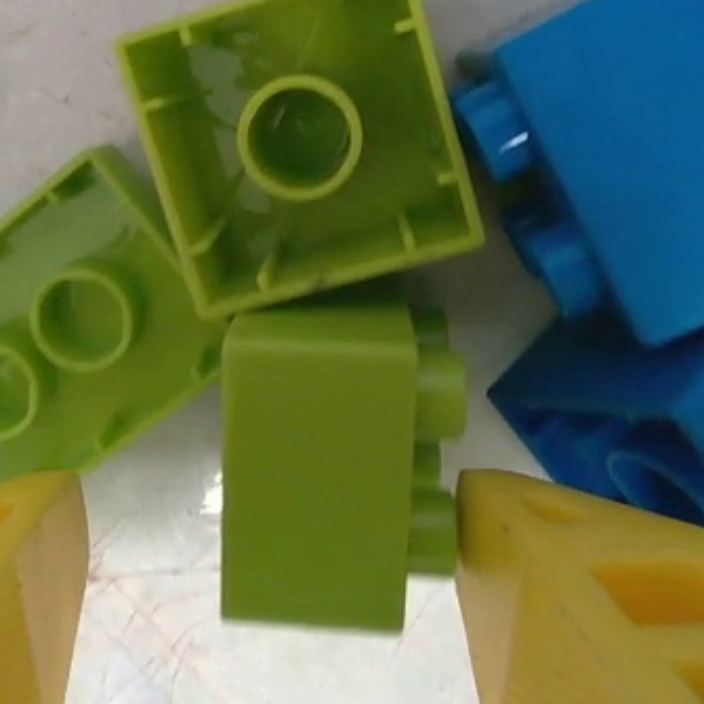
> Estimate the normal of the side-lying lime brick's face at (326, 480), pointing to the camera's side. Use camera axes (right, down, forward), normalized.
(-0.02, 0.32, -0.95)
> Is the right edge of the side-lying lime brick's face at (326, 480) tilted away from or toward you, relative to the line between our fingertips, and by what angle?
7° toward me.
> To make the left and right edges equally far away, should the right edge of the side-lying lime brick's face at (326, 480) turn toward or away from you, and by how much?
Turn it 3° away from me.
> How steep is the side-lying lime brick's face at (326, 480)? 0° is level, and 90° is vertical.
1°.
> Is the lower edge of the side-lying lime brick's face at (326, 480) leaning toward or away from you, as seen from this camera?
Away from me.
